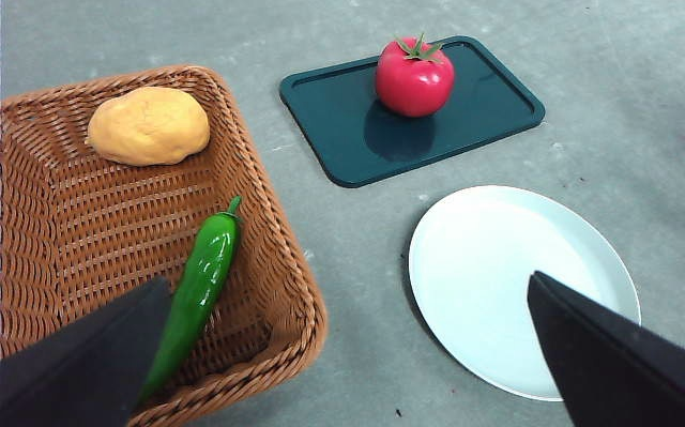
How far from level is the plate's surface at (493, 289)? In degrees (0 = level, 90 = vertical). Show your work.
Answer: Normal (right, down, forward): (0.09, -0.57, -0.82)
Up: (0.09, -0.58, -0.81)
Result: 1 deg
